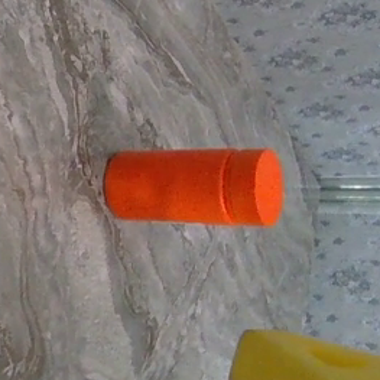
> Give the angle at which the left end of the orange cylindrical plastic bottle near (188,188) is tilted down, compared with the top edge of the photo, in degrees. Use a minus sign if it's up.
-1
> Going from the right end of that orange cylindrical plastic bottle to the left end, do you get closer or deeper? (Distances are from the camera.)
deeper
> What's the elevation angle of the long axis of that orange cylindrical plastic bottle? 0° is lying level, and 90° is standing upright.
88°
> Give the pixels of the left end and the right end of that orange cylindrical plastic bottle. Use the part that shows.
(104,186) and (282,190)
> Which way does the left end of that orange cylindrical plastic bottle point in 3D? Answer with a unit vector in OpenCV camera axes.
[-0.90, -0.01, 0.43]
